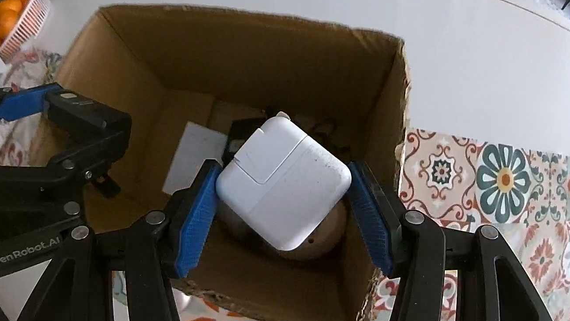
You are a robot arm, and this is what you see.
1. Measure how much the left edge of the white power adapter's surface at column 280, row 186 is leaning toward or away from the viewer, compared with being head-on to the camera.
away from the viewer by 7°
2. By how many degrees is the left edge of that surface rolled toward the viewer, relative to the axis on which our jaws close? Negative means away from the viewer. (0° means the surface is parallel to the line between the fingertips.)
-6
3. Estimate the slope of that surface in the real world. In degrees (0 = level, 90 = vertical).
6°
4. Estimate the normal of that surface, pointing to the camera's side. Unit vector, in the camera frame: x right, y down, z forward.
[-0.10, -0.10, -0.99]
